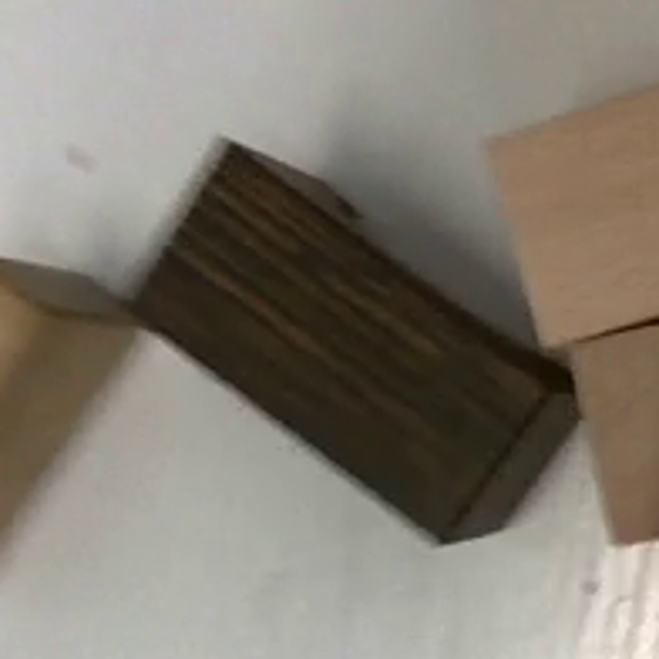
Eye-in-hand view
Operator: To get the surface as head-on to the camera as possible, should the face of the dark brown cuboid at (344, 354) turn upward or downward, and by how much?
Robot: turn it downward by 3°
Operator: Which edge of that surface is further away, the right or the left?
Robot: the left edge
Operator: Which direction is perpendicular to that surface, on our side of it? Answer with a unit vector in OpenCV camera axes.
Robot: (-0.41, -0.06, -0.91)
